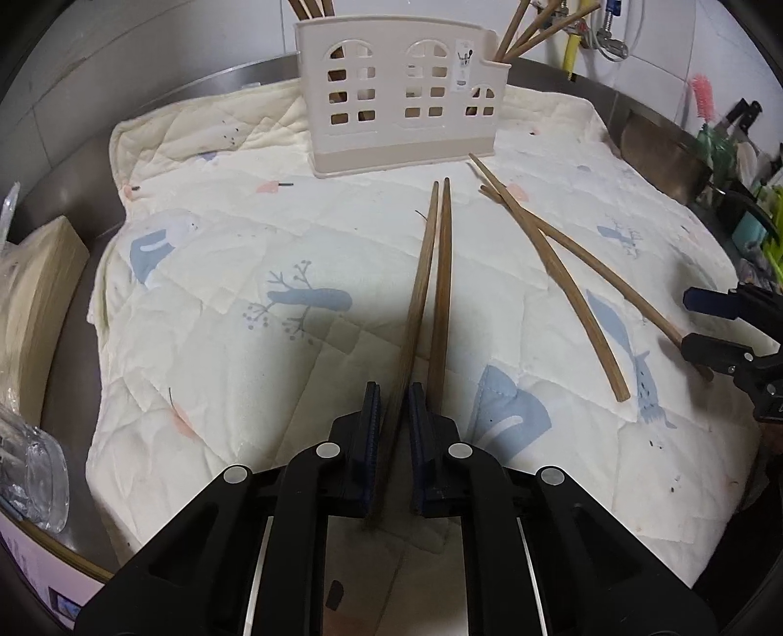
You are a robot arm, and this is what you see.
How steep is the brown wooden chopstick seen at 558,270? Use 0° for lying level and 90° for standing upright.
1 deg
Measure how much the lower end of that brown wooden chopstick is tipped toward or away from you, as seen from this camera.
37 deg toward
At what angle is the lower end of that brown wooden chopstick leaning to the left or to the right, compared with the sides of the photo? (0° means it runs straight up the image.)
32 deg right
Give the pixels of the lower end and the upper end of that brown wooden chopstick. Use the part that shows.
624,400 and 470,153
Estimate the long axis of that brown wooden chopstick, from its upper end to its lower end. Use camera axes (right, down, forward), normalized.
(0.19, 0.82, -0.55)
